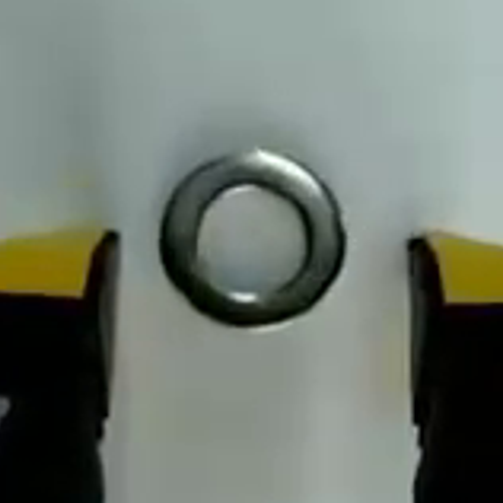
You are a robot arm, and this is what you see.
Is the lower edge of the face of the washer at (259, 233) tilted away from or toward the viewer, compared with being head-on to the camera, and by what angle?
5° away

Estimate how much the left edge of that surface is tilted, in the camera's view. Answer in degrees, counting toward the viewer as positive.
1

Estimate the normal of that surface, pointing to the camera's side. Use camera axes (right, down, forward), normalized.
(0.00, 0.11, -0.99)

